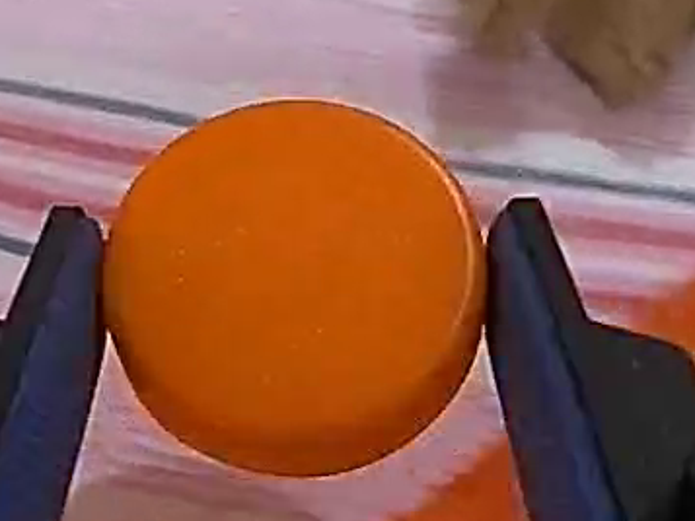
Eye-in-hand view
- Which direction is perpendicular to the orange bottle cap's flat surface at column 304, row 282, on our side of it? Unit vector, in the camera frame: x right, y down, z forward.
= (0.03, -0.25, -0.97)
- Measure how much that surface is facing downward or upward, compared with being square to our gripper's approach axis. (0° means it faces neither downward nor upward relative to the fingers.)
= 45° up
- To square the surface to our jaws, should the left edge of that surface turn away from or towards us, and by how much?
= turn it 1° towards us
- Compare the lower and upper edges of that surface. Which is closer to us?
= lower
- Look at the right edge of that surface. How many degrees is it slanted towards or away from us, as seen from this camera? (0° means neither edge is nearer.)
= 0°
